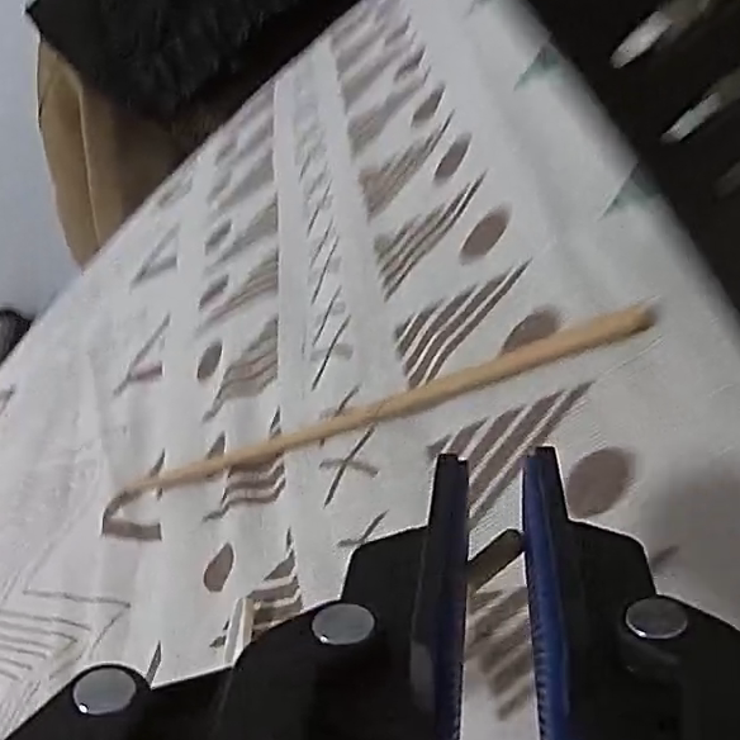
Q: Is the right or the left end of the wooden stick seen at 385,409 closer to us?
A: right
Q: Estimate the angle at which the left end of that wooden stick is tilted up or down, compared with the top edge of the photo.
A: down by 19 degrees
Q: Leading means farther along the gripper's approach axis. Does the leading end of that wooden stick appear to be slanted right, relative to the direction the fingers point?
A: nope
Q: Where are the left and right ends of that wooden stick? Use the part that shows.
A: 114,497 and 654,311
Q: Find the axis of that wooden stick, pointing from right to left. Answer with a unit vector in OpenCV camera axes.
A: x=-0.74, y=0.29, z=0.60
